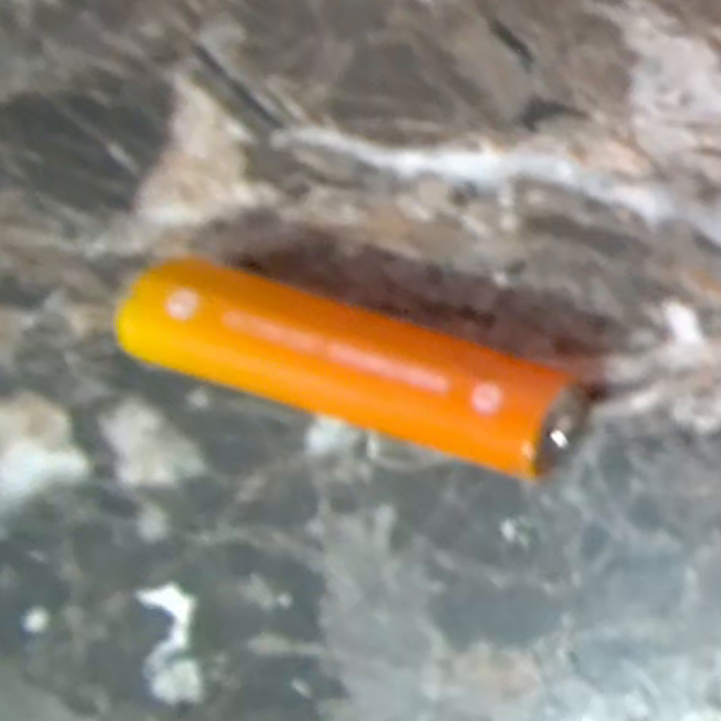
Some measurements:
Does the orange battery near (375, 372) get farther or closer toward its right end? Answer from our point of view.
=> Closer
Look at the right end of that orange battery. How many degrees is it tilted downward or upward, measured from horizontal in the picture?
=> 18° downward
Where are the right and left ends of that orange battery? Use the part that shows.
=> (576, 437) and (129, 292)
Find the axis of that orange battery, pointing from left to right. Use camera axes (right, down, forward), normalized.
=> [0.78, 0.33, -0.54]
